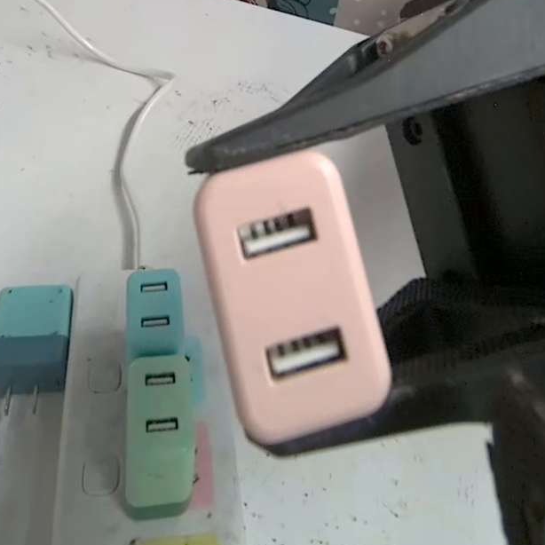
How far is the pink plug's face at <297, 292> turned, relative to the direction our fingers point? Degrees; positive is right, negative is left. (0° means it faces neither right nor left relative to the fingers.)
1

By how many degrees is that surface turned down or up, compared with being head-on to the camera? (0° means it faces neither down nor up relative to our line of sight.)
Down by 11°.

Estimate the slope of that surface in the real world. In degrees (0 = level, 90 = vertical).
49°.

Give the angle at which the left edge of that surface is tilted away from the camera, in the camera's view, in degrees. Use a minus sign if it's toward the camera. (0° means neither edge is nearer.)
-7

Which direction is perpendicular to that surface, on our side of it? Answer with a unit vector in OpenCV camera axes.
x=0.07, y=0.17, z=-0.98

